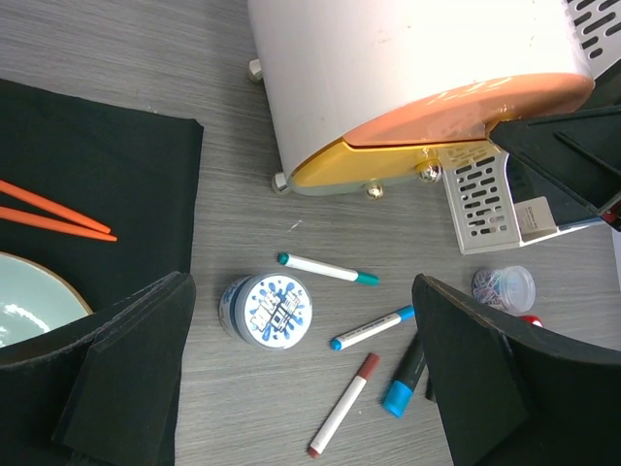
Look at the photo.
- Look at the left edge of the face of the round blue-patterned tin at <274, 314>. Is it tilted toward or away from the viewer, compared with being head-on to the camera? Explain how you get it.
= Normal (right, down, forward): [0.46, -0.15, -0.87]
Result: Toward the viewer.
